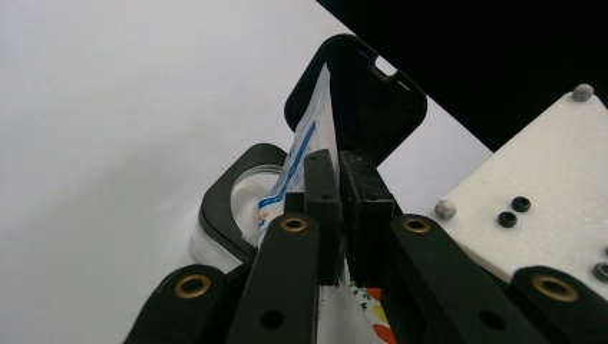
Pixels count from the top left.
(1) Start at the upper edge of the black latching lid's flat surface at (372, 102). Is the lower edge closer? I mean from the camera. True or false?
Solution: false
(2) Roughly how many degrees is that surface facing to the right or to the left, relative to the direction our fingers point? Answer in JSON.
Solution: {"direction": "left", "degrees": 25}
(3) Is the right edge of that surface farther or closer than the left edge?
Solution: closer
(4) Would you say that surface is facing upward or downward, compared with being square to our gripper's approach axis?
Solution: down
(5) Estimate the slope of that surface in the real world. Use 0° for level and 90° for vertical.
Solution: 79 deg
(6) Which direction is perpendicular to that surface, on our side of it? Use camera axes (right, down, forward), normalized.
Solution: (-0.41, 0.50, -0.76)
